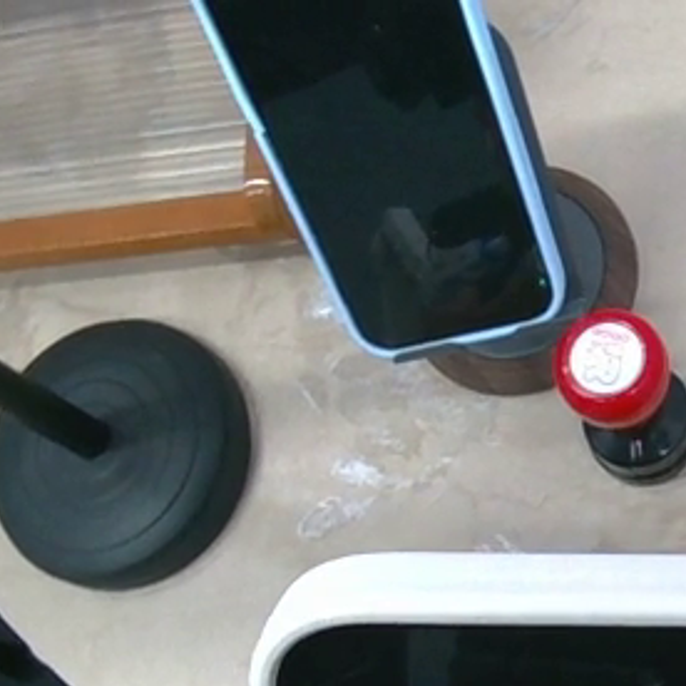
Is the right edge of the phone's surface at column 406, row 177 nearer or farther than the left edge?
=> nearer
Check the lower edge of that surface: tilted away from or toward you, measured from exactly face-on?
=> away
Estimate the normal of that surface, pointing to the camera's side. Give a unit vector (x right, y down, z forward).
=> x=-0.23, y=0.51, z=-0.83
